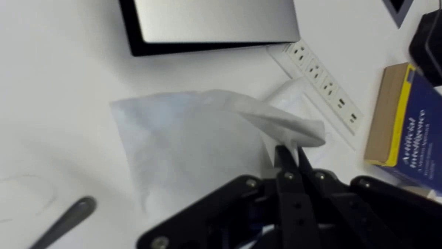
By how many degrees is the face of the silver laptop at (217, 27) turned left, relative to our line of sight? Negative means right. -37
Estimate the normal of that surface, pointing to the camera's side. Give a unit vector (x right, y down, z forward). [0.58, -0.05, -0.81]
